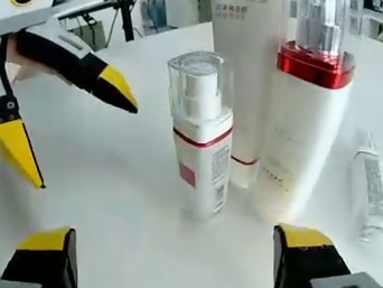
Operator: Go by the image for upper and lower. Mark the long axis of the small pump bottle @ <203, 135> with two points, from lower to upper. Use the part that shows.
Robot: <209, 219> and <194, 51>
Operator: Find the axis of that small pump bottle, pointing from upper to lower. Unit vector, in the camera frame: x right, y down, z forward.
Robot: [0.10, 0.83, 0.56]
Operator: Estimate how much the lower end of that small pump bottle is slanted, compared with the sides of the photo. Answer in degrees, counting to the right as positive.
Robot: 5
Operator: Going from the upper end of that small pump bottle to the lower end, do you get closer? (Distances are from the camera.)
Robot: no
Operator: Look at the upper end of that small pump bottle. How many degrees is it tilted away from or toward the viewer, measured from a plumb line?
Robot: away by 6 degrees
